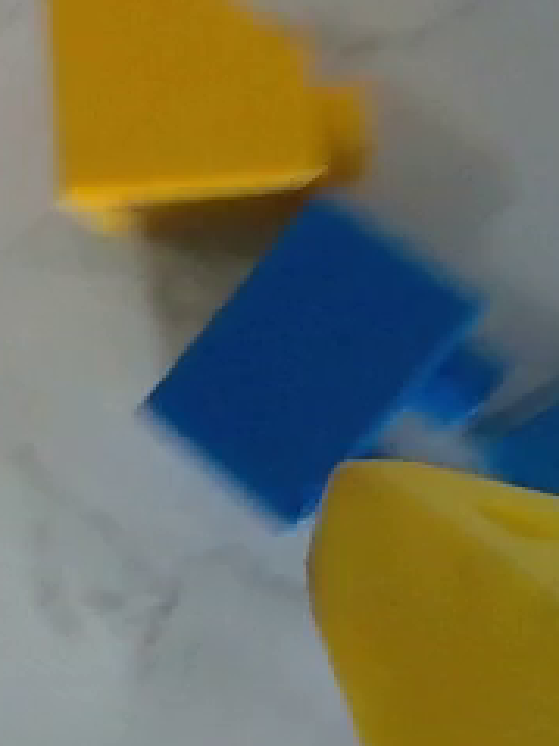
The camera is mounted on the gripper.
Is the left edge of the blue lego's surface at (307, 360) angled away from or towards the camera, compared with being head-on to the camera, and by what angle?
1 degree away.

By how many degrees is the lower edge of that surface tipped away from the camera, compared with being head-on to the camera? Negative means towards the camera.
-3

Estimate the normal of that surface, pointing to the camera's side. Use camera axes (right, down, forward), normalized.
x=-0.03, y=-0.03, z=-1.00

